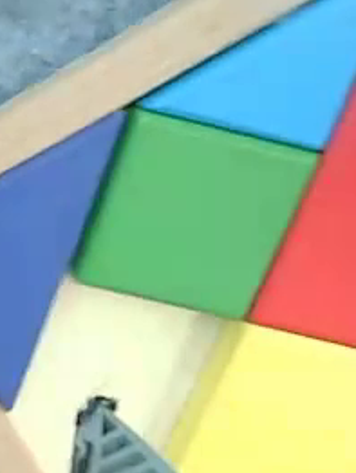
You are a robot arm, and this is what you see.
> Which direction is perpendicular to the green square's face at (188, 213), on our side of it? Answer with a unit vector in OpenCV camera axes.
[0.31, 0.32, -0.89]
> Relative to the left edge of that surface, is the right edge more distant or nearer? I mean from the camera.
more distant
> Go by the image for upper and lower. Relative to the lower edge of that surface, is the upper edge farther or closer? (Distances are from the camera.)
closer
